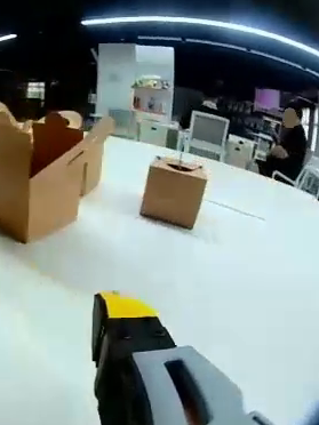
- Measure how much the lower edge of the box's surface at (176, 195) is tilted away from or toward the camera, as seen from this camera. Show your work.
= Normal (right, down, forward): [-0.15, 0.36, -0.92]
Result: away by 18 degrees
